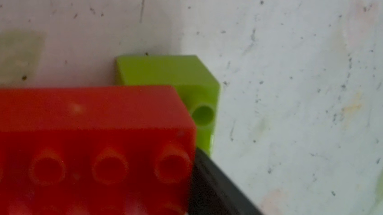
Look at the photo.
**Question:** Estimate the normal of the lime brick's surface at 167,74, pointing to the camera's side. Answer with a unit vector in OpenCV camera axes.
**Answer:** x=0.20, y=-0.80, z=-0.57

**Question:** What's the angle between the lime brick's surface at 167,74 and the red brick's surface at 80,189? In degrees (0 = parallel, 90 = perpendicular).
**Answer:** 81 degrees.

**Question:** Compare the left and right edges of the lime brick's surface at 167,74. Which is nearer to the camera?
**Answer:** Left.

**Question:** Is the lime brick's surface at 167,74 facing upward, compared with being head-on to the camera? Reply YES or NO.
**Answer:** YES

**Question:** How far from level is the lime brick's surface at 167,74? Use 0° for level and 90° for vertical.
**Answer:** 87 degrees.

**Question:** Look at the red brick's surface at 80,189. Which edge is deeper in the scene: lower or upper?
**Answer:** Lower.

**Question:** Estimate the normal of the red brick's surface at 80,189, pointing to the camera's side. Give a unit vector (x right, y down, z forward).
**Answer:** x=0.37, y=0.46, z=-0.80

